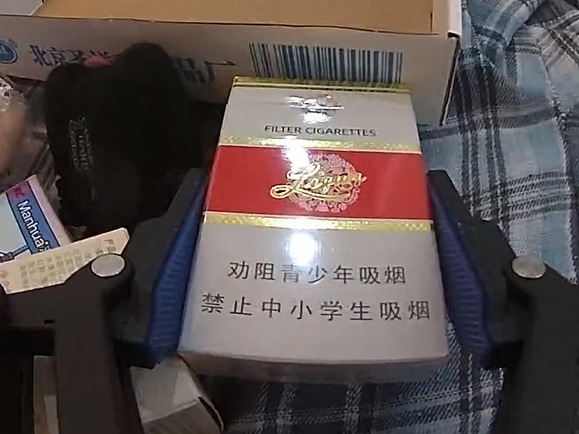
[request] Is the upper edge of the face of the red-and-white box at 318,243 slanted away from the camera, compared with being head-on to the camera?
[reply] Yep.
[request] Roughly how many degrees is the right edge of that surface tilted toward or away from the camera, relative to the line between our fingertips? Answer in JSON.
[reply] {"direction": "away", "degrees": 1}
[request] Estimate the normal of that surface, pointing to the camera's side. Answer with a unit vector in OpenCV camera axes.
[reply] x=-0.02, y=-0.54, z=-0.84
